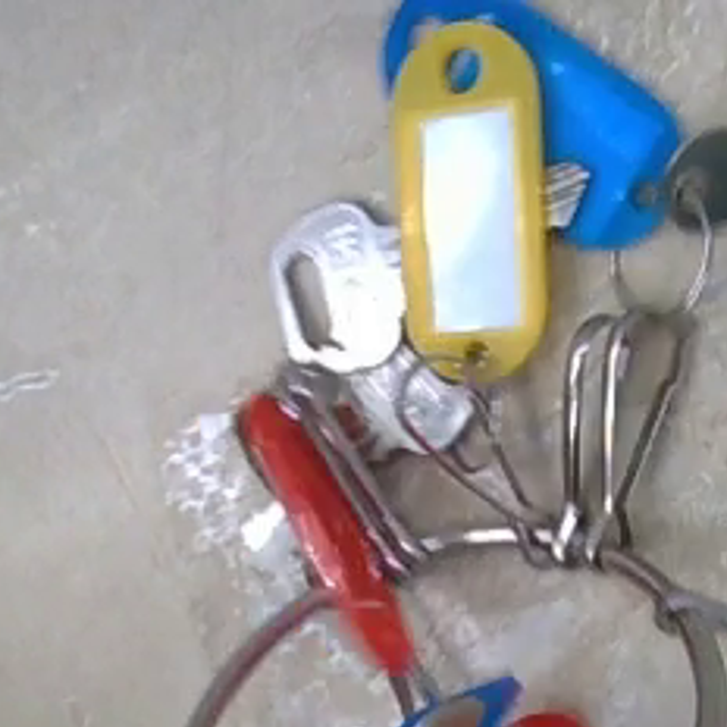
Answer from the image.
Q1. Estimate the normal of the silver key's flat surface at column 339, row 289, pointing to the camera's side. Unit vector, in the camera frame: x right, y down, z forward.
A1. [-0.35, 0.08, -0.93]

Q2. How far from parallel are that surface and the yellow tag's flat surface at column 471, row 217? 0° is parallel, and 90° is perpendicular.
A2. 4 degrees

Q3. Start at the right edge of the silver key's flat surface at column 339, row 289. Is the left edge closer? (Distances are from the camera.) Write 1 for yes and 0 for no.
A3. 0

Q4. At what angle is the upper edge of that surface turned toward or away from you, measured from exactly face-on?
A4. 2 degrees toward

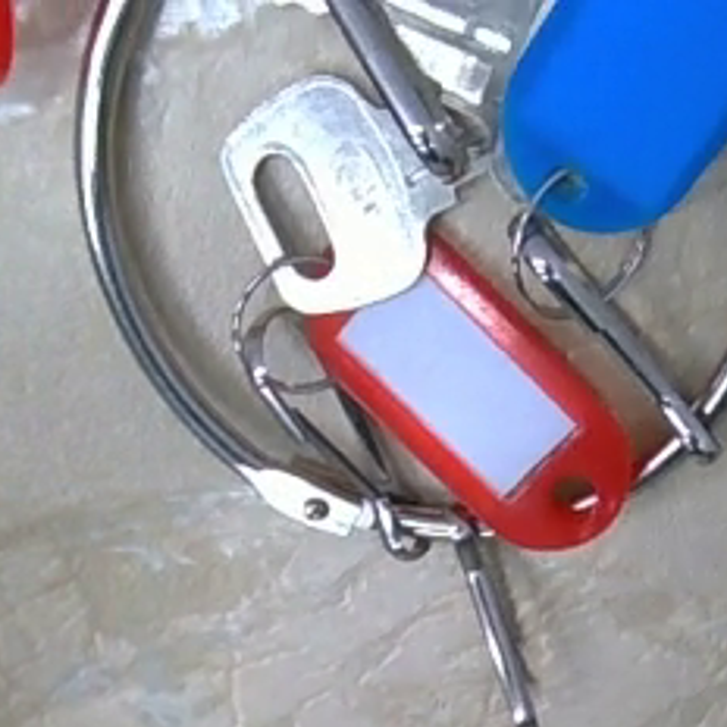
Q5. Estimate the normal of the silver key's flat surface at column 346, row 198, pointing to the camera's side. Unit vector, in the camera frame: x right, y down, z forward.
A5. [-0.27, 0.32, -0.91]

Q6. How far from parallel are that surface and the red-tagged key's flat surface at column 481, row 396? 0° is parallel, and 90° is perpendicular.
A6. 5 degrees

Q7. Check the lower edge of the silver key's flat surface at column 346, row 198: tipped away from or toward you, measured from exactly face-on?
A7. away

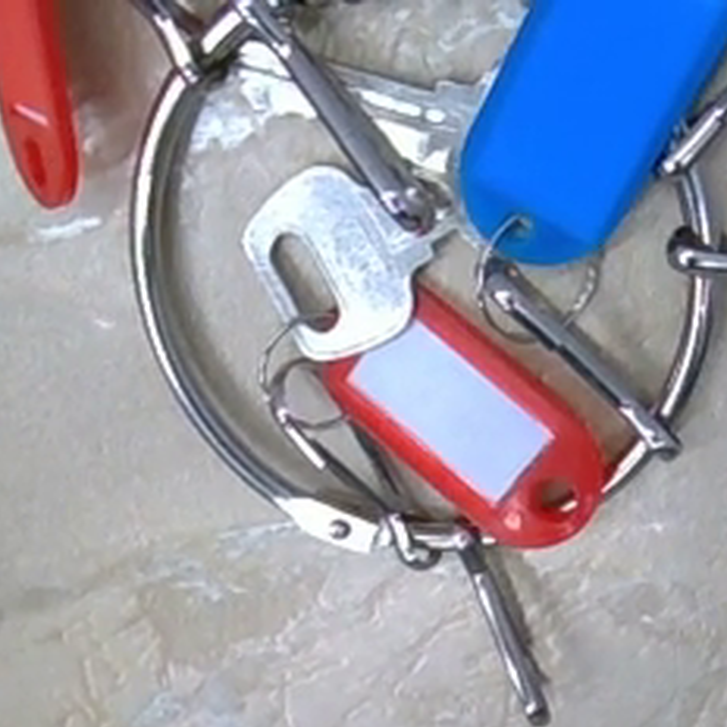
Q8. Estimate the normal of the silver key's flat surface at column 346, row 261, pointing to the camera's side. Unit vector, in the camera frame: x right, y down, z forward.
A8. [-0.33, 0.25, -0.91]

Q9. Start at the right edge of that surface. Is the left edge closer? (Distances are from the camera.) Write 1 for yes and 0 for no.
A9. 0

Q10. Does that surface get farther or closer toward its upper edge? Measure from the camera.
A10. closer

